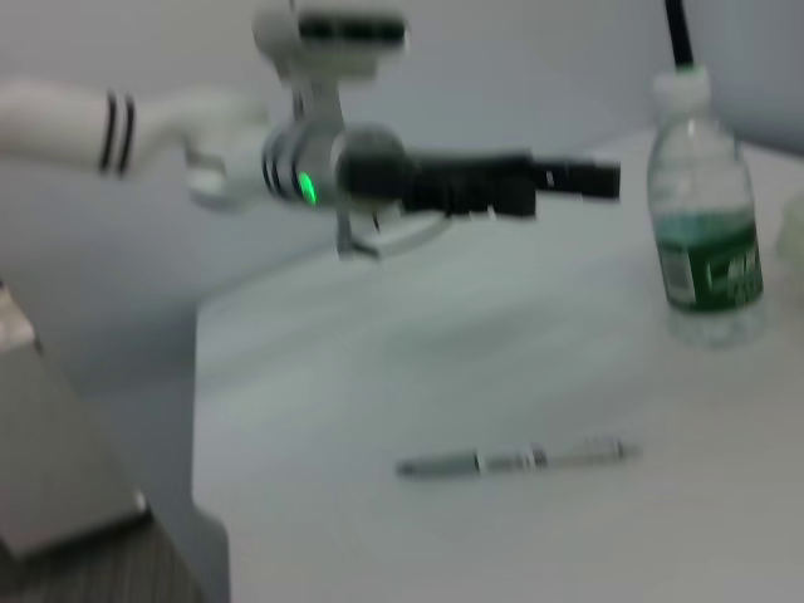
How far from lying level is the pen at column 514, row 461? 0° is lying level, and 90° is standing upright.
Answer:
1 degree
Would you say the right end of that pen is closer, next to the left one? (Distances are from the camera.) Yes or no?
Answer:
yes
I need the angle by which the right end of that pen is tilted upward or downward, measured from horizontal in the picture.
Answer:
upward by 5 degrees
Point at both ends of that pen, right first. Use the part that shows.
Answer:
column 636, row 451 and column 397, row 471
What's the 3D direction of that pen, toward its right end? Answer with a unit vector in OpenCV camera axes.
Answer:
(0.94, -0.15, -0.31)
